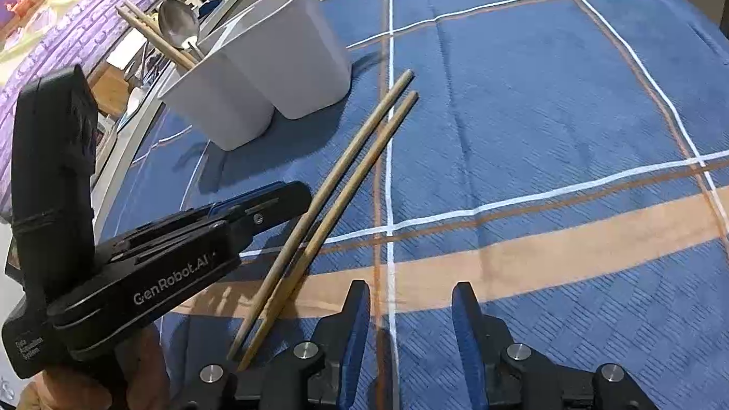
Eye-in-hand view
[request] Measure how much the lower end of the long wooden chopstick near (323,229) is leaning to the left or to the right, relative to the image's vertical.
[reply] 32° left
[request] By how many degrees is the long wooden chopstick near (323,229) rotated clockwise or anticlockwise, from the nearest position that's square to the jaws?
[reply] 34° clockwise
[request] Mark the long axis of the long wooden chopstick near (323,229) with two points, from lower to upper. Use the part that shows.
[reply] (241,371) and (416,92)
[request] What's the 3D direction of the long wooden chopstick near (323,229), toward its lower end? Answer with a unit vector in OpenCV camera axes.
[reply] [-0.53, 0.83, -0.18]
